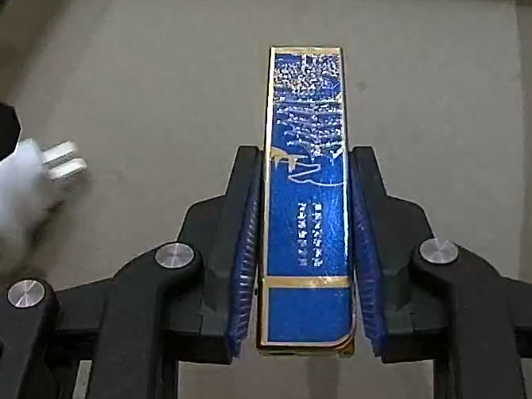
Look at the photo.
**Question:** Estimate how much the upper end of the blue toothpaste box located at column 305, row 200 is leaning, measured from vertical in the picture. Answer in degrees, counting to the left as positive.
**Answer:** -1

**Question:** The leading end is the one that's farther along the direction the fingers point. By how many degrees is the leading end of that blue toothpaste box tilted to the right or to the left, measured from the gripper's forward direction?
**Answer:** 1° right.

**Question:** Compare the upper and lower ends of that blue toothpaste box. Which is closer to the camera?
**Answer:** Lower.

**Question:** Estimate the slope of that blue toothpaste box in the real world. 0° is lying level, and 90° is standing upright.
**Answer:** 5°.

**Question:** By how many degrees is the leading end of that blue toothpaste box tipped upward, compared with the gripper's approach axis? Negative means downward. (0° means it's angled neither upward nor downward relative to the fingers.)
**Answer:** 31

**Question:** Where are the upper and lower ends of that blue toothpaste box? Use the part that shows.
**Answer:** column 307, row 47 and column 303, row 352

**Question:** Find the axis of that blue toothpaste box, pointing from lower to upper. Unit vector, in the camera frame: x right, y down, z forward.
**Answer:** [0.06, -0.90, 0.43]

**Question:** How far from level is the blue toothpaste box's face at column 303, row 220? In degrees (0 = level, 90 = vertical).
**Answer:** 11°.

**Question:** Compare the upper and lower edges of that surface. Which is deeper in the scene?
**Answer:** Upper.

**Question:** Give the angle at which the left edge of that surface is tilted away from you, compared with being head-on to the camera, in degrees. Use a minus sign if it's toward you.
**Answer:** 0

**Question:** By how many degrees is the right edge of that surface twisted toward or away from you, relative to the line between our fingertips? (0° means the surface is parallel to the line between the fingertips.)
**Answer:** 0°.

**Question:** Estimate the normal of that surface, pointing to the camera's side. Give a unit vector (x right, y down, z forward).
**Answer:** [-0.06, -0.43, -0.90]

